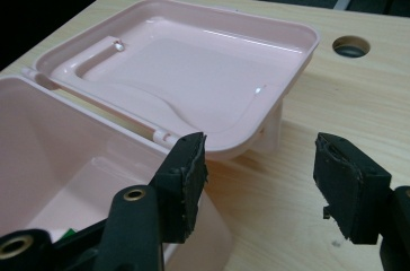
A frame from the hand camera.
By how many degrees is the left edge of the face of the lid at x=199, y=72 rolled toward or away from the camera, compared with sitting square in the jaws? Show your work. Normal (right, down, forward): (-0.21, -0.58, -0.79)
Line between the fingertips: (0.99, 0.01, -0.13)
Result: away by 7°
